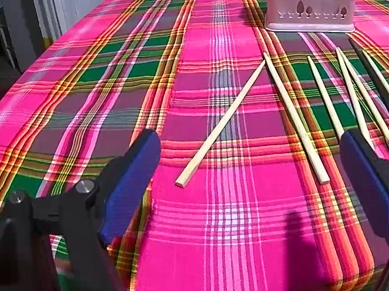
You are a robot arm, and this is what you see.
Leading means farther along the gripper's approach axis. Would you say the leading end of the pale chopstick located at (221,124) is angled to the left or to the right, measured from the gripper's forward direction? right
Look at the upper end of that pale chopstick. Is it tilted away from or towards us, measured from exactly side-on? away
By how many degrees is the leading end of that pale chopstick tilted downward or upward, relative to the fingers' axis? up by 14°
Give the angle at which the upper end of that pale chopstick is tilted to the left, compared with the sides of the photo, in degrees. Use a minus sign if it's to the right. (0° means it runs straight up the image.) -35
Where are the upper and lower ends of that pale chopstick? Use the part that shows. (264,61) and (178,185)
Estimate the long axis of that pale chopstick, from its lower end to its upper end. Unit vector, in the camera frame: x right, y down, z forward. [0.50, -0.67, 0.55]
